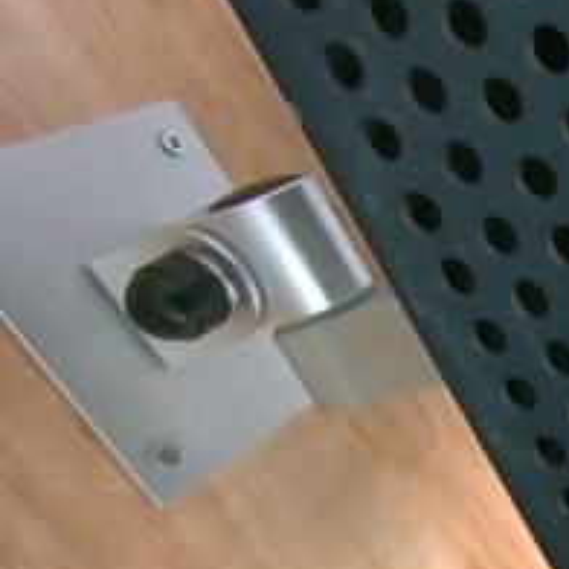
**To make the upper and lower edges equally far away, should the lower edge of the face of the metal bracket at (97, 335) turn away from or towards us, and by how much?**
Turn it 22 degrees away from us.

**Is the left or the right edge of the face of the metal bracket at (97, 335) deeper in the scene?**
The right edge.

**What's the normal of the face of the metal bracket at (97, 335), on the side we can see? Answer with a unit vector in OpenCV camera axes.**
x=0.64, y=-0.33, z=-0.69

